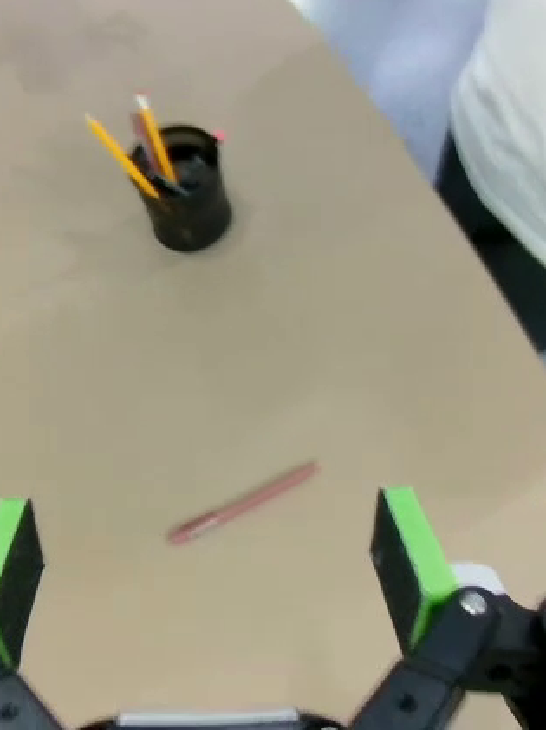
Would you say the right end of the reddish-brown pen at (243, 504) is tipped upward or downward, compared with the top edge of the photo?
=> up
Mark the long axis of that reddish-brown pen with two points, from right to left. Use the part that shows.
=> (317, 466) and (168, 541)
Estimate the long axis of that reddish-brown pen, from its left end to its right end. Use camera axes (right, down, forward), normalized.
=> x=0.88, y=-0.46, z=0.11
